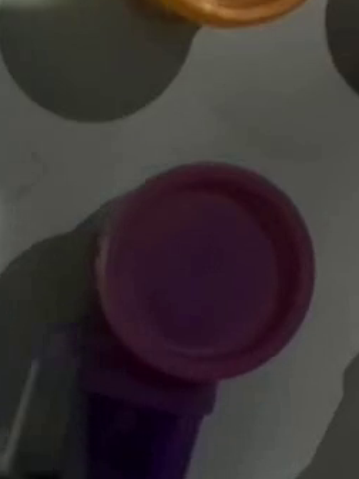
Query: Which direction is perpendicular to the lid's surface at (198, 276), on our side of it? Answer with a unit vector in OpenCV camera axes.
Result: [0.29, 0.06, -0.95]
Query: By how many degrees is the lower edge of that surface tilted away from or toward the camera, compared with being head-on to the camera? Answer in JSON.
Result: {"direction": "away", "degrees": 6}
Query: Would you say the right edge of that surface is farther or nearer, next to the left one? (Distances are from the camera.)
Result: farther
